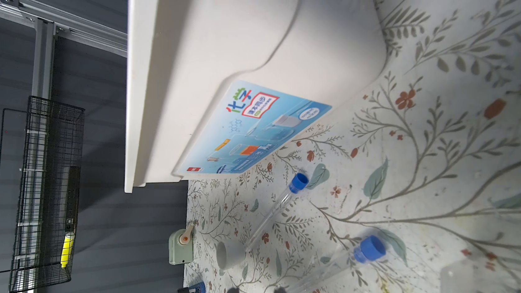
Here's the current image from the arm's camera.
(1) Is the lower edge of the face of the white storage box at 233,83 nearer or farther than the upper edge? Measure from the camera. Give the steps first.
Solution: Normal (right, down, forward): x=0.20, y=0.91, z=-0.37
Result: Farther
